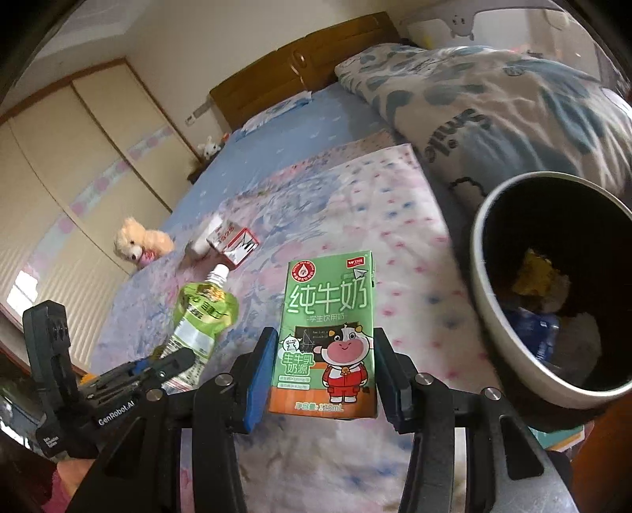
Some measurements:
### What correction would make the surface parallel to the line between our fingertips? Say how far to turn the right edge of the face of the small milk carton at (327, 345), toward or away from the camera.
turn it 16 degrees away from the camera

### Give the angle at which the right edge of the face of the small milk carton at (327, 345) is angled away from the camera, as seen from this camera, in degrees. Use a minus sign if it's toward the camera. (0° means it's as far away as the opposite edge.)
-16

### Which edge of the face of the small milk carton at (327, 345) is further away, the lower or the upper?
upper

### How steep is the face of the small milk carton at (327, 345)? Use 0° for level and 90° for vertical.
12 degrees

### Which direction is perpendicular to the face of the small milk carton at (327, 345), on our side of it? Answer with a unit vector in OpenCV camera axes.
[-0.30, -0.61, -0.74]

